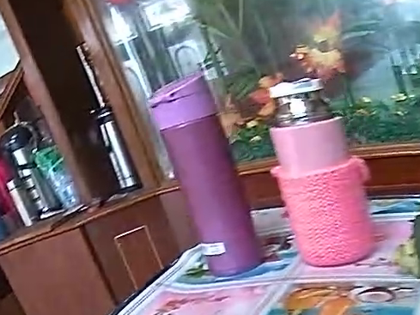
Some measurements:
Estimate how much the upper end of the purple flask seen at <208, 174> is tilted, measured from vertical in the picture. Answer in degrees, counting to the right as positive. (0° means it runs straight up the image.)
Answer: -19
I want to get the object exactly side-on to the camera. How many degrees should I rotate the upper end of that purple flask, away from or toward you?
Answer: turn it 7° away from me
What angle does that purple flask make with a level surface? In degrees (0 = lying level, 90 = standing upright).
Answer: 89°
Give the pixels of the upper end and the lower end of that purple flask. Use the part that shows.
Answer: <174, 79> and <239, 272>
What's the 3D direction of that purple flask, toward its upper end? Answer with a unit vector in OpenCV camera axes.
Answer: [-0.29, -0.95, -0.09]
